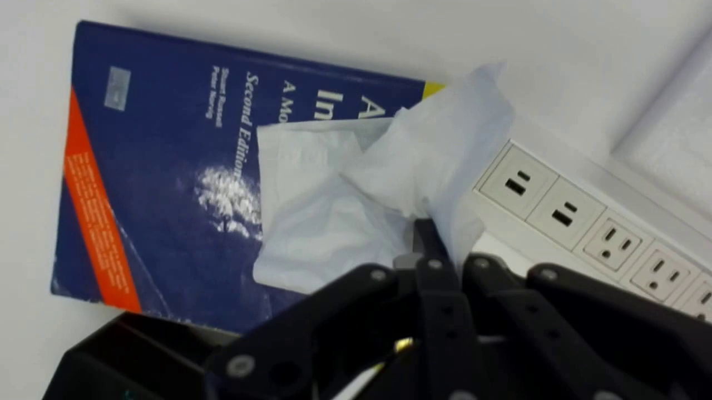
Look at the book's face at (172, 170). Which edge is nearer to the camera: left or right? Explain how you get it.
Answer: Normal (right, down, forward): [-0.11, 0.14, -0.98]
Result: Right.
